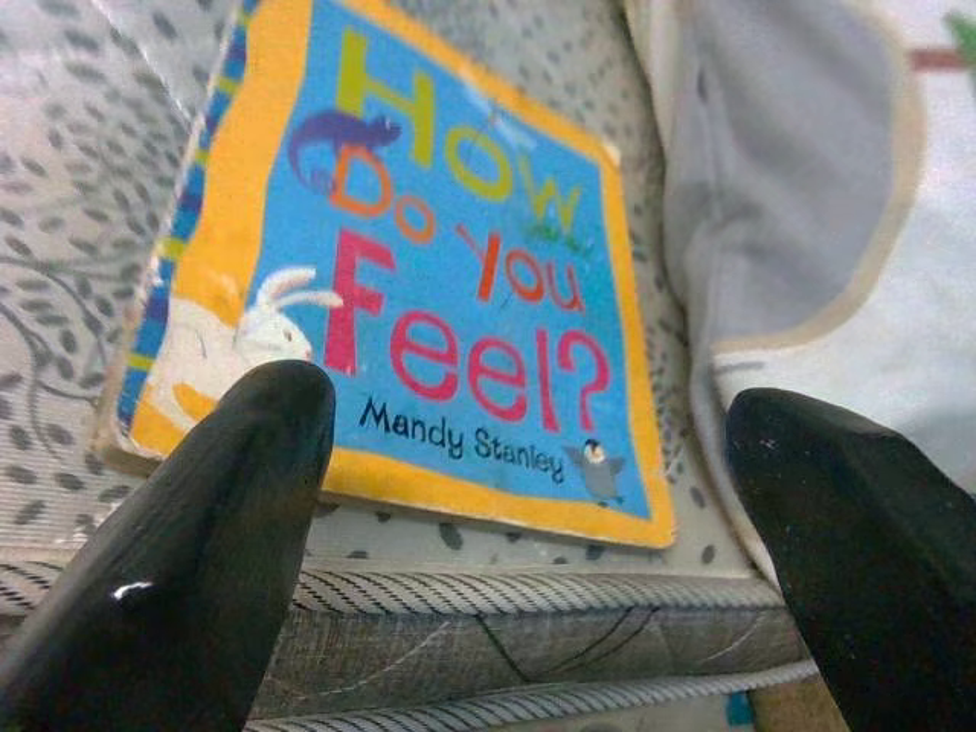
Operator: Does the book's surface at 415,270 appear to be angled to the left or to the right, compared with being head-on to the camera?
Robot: right
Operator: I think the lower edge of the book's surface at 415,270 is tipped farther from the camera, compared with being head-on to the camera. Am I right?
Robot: no
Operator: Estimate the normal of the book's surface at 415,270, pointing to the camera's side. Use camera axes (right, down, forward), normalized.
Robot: [0.59, -0.39, -0.71]
